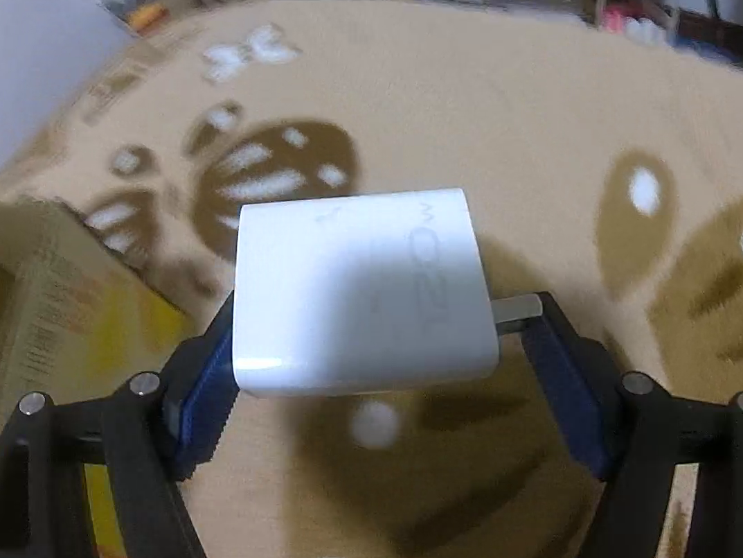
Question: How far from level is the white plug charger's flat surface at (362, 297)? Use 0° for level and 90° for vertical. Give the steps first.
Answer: Normal (right, down, forward): (-0.02, -0.38, -0.92)
Up: (-0.20, -0.44, -0.88)
Result: 11°

